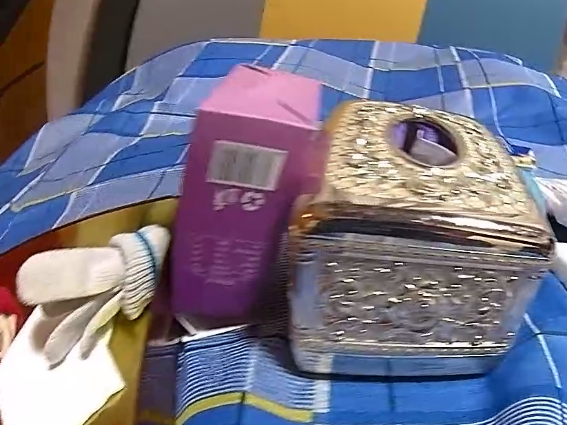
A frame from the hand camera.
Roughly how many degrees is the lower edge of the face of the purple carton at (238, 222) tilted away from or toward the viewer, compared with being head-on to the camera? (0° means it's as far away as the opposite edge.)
away from the viewer by 31 degrees
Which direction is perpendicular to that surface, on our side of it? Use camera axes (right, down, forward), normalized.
x=-0.04, y=0.49, z=-0.87
